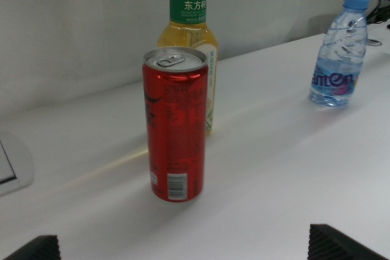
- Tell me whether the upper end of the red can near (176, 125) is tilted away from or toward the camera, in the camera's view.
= toward
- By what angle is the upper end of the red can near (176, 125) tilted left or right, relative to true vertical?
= 2 deg right
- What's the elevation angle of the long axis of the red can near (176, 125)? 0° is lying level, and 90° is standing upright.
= 88 deg
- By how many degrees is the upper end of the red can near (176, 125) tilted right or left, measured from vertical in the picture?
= 0 deg
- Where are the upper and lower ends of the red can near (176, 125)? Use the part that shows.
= (176, 47) and (176, 201)
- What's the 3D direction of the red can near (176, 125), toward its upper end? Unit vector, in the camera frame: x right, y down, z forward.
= (0.03, -0.81, -0.59)
